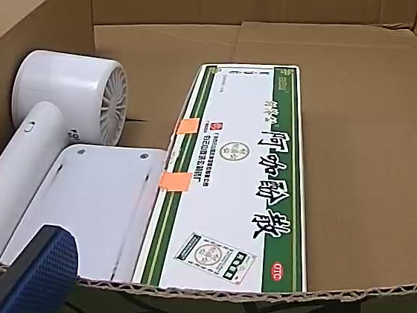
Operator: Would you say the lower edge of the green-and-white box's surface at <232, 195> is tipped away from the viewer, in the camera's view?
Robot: no
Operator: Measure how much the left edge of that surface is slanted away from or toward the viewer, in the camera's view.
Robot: away by 3°
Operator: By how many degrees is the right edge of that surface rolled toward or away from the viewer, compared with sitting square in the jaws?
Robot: 0°
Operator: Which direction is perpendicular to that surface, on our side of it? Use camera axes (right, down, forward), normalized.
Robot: [-0.07, -0.77, -0.63]
